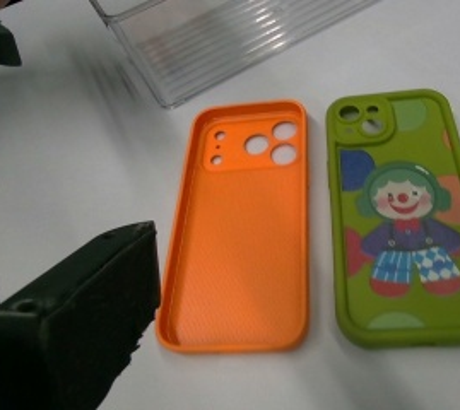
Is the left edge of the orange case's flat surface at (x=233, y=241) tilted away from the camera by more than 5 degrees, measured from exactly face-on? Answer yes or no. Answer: yes
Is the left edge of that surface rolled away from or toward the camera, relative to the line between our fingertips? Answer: away from the camera
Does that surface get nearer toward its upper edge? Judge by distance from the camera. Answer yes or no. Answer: no
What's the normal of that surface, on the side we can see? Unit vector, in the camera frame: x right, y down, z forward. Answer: [-0.32, -0.50, -0.81]
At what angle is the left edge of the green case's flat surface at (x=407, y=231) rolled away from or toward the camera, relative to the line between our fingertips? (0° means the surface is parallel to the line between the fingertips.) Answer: away from the camera by 9 degrees
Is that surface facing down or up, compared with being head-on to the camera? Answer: up
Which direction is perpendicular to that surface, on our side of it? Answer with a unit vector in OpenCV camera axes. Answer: [-0.30, -0.50, -0.81]
